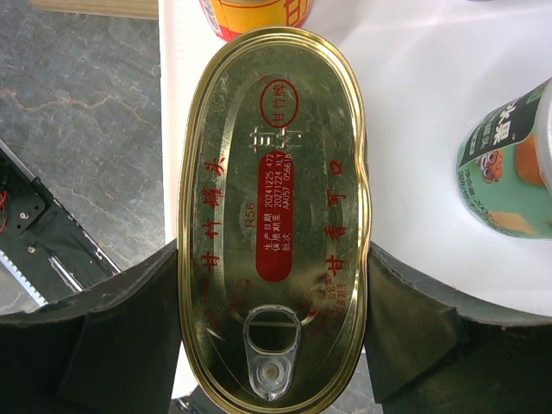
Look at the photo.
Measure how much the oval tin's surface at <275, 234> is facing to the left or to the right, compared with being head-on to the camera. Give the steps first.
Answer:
Normal (right, down, forward): [-0.06, -0.09, -0.99]
Result: 3 degrees left
